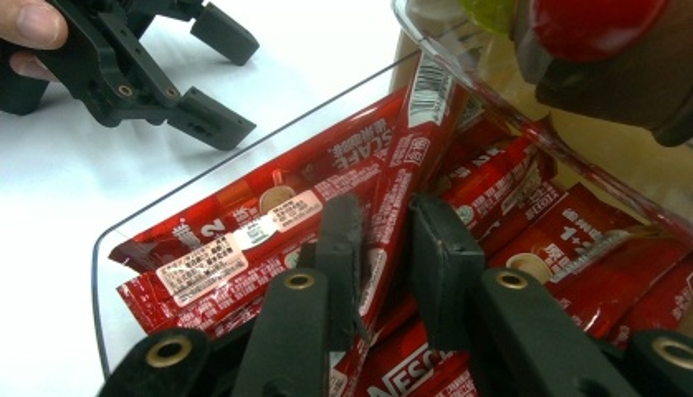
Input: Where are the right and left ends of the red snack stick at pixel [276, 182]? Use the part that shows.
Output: [413, 104] and [119, 271]
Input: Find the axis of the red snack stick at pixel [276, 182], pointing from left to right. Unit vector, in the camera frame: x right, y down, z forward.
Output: x=0.83, y=-0.51, z=0.23
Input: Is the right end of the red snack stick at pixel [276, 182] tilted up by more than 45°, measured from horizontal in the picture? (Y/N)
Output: N
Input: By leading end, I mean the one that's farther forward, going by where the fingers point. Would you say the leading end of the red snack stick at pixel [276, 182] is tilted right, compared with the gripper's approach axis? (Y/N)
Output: Y
